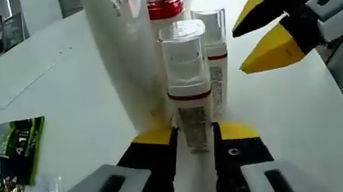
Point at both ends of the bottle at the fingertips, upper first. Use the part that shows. <178, 21> and <200, 151>
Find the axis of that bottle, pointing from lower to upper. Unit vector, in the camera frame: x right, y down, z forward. x=-0.19, y=-0.79, z=-0.58
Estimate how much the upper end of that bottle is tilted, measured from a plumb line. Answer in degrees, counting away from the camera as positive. 6
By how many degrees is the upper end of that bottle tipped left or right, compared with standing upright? 2 deg left
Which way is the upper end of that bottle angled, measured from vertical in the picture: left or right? Left
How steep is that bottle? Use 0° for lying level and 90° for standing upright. 84 deg
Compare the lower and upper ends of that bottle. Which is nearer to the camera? Upper
